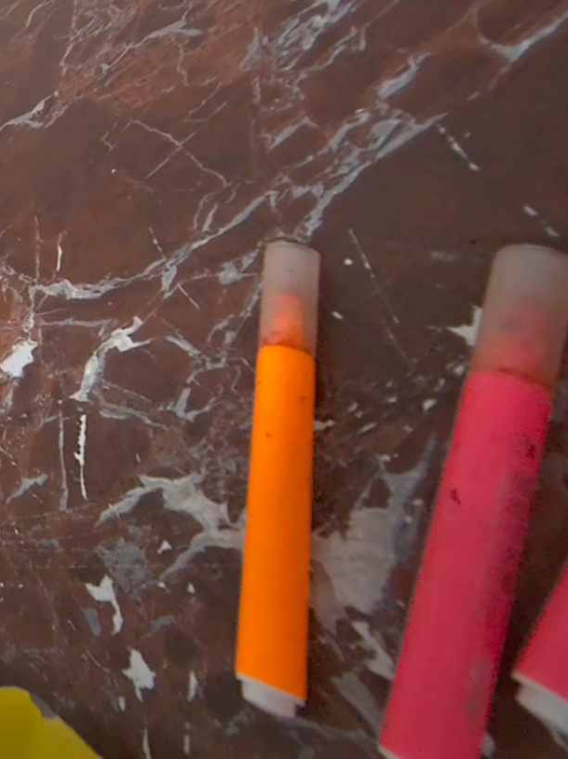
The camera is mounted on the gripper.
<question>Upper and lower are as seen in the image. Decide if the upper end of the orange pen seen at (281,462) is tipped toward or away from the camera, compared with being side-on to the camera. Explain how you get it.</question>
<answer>Ends: upper (287,242); lower (273,713)
Axis, lower to upper (right, down, forward): [0.09, -0.94, 0.32]
Result: away from the camera</answer>
